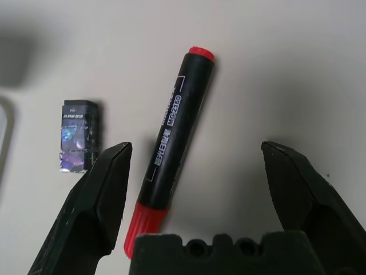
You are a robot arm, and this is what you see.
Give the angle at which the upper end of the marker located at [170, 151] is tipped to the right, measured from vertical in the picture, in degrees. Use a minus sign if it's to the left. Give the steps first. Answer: Ends: upper [203, 48]; lower [134, 260]
Result: 18
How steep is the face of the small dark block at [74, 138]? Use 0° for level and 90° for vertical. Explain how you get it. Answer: Normal (right, down, forward): [0.03, -0.06, -1.00]
Up: [-0.09, -0.05, -0.99]
Result: 7 degrees
